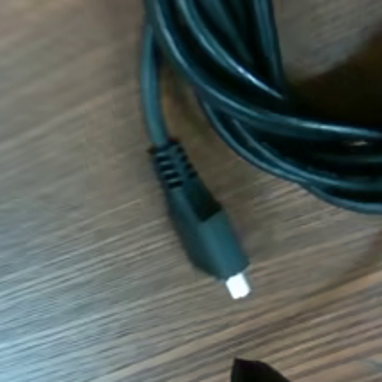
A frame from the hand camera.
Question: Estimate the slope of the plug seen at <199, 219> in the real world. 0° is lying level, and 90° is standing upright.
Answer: 14°

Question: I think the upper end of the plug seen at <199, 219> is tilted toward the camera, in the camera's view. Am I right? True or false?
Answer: true

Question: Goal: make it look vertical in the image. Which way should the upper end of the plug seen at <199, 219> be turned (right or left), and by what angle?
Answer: turn it 28° right

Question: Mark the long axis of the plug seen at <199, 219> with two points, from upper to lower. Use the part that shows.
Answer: <159, 145> and <241, 298>

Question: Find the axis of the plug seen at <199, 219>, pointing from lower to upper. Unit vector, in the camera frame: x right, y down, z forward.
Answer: x=-0.46, y=-0.87, z=-0.18

